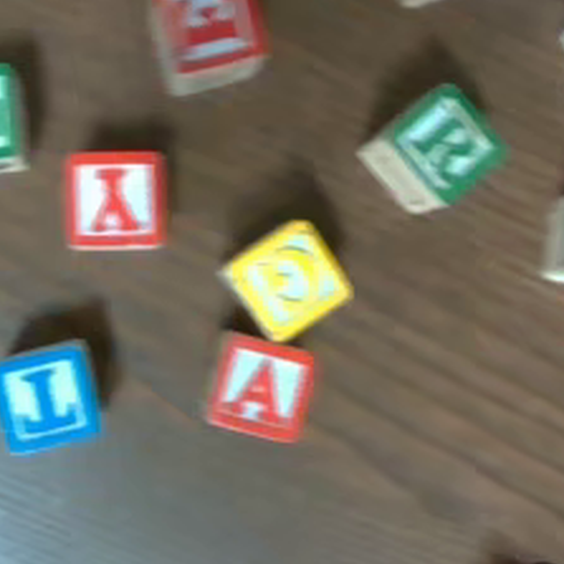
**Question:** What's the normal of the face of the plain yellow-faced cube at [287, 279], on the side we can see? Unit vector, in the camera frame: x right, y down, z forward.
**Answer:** [0.18, 0.00, -0.98]

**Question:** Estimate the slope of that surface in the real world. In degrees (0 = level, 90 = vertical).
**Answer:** 0°

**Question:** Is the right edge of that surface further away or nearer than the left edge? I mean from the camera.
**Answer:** further away

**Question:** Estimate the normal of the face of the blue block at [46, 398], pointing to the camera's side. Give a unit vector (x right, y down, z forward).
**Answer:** [0.19, 0.00, -0.98]

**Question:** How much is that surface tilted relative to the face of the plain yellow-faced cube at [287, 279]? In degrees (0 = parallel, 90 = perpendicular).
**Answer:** 1°

